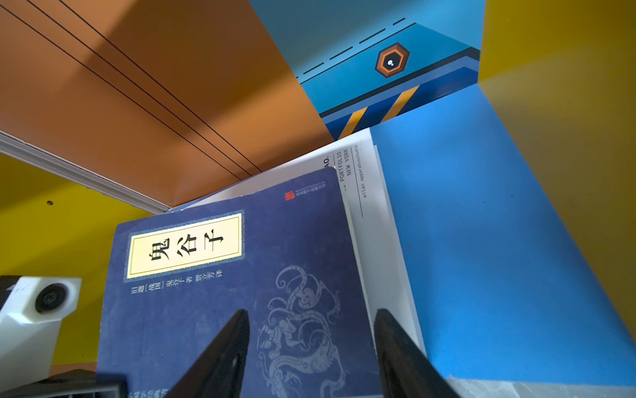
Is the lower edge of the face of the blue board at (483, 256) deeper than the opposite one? nope
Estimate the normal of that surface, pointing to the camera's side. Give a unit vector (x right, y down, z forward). [-0.47, -0.42, -0.78]
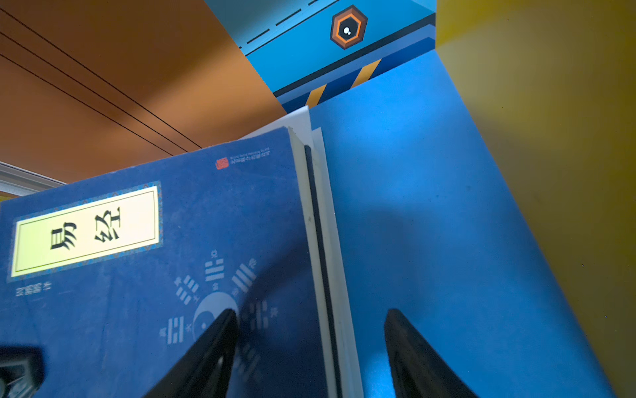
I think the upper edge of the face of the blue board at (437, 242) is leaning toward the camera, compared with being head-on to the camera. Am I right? nope
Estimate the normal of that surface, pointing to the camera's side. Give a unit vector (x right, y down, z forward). [-0.42, -0.35, -0.84]
